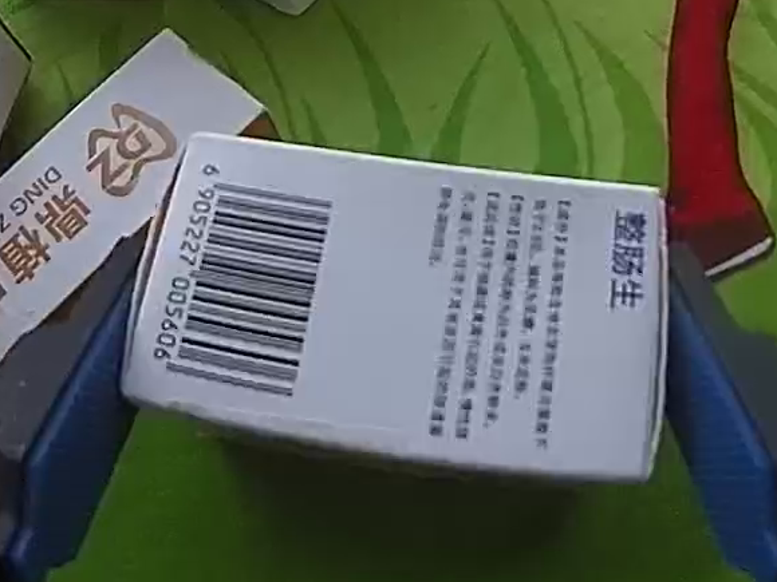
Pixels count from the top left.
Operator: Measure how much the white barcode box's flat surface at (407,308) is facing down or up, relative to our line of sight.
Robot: 14 degrees up
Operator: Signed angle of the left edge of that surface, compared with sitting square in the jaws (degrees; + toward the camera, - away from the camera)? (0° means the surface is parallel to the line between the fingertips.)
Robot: -2
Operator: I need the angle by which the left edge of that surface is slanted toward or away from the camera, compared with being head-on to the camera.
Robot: 2 degrees away from the camera
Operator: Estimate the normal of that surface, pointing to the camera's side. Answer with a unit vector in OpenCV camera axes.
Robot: (-0.05, -0.27, -0.96)
